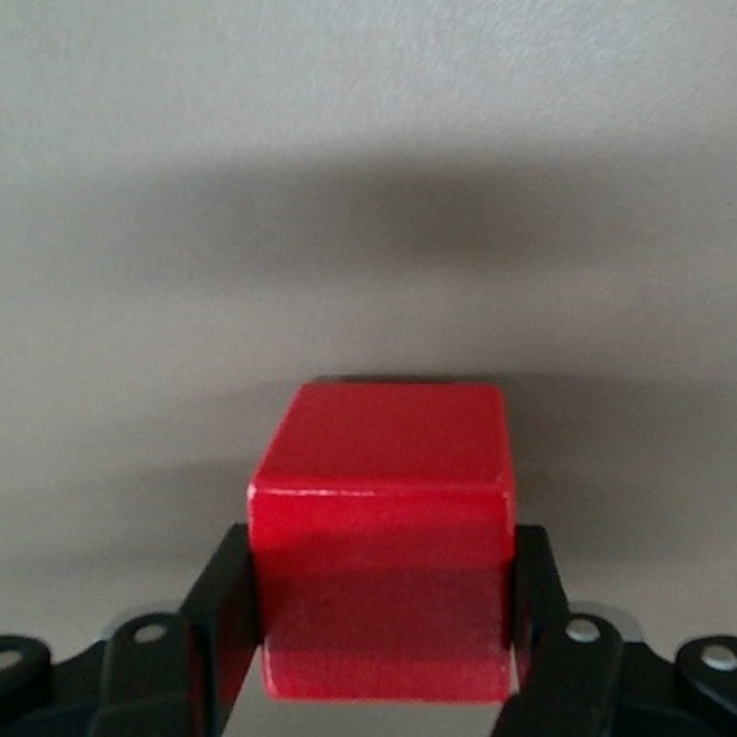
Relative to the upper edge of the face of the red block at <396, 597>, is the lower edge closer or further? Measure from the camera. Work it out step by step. Normal (right, down, forward): [-0.11, 0.31, -0.95]
Result: Further
